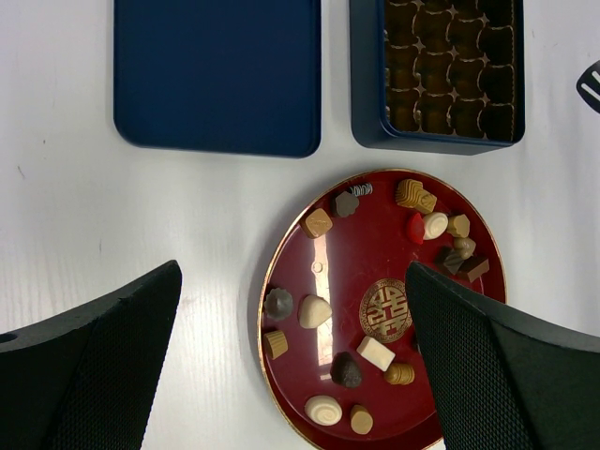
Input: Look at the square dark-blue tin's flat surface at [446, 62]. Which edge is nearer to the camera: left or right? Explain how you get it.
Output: Normal (right, down, forward): (0.37, 0.03, -0.93)
Result: left
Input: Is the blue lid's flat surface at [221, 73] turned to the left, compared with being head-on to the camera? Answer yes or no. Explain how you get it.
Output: Normal (right, down, forward): (0.35, -0.02, -0.94)
Result: no
